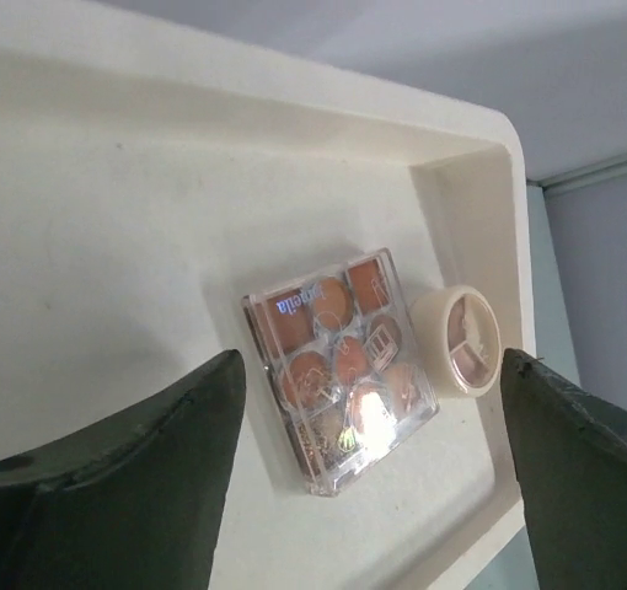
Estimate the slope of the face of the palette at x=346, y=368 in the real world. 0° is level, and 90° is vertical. 4 degrees.
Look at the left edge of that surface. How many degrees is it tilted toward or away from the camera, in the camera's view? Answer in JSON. {"direction": "toward", "degrees": 40}
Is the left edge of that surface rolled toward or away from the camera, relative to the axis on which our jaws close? Toward.
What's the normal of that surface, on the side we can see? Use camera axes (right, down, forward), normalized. (0.59, -0.17, -0.79)
